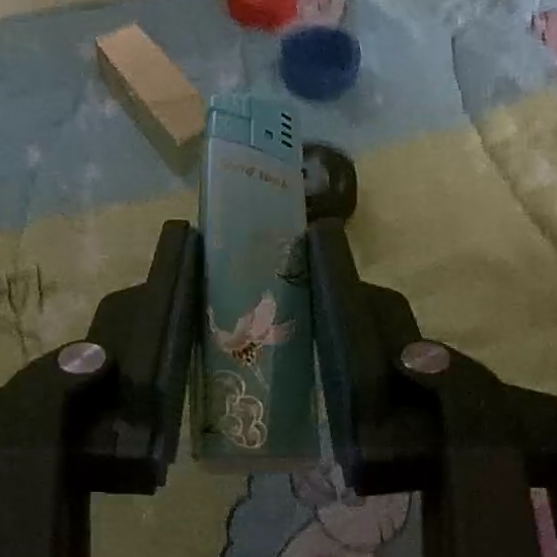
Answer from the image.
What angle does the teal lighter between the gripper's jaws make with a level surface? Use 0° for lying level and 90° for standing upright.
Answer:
10°
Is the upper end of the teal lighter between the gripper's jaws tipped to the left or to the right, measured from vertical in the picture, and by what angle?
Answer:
0°
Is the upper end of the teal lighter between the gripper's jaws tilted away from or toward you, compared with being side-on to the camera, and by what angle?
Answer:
19° away
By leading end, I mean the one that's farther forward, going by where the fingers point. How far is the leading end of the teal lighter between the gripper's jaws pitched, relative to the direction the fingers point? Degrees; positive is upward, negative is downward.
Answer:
38
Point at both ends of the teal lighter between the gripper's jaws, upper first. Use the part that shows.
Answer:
255,95 and 255,470
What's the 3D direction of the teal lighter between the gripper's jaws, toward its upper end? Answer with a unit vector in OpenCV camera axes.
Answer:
x=-0.02, y=-0.95, z=0.31
